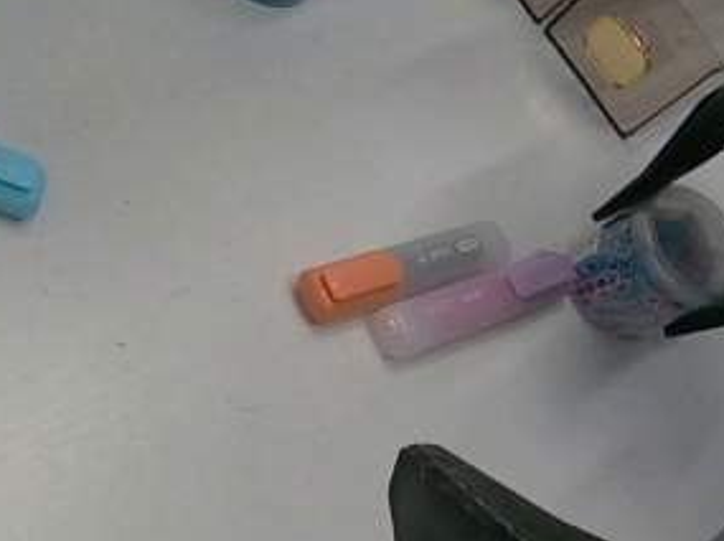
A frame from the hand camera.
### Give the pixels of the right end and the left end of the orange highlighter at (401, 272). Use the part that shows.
(505, 236) and (301, 306)

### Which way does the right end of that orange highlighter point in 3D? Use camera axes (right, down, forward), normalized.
x=0.69, y=-0.22, z=0.69

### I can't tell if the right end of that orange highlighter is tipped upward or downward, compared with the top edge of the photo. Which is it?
up

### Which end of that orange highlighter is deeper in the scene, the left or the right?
right

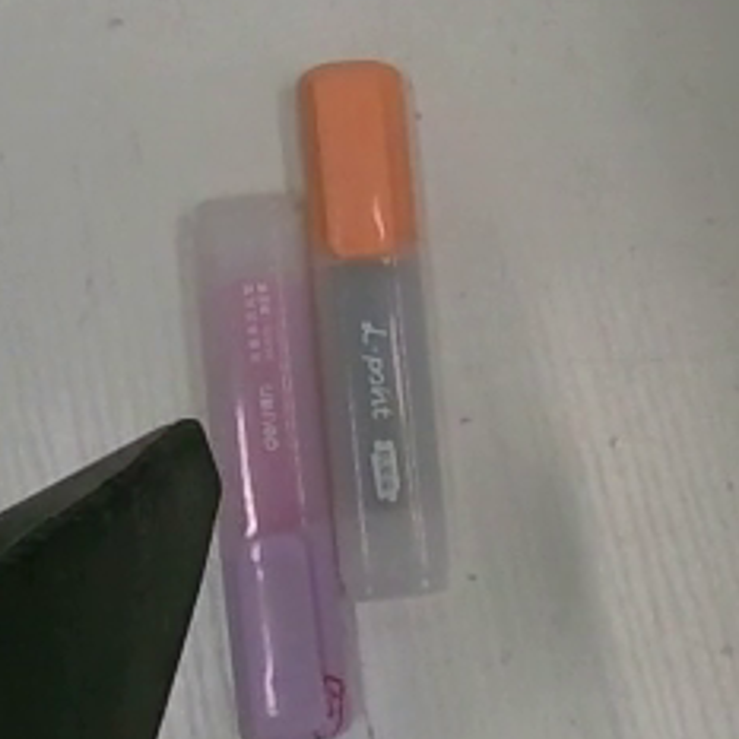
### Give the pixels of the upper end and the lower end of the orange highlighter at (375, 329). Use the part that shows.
(348, 62) and (402, 596)

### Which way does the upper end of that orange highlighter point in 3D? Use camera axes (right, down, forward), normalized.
x=-0.10, y=-0.99, z=0.04

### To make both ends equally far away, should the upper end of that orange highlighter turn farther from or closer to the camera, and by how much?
turn it 4 deg closer to the camera

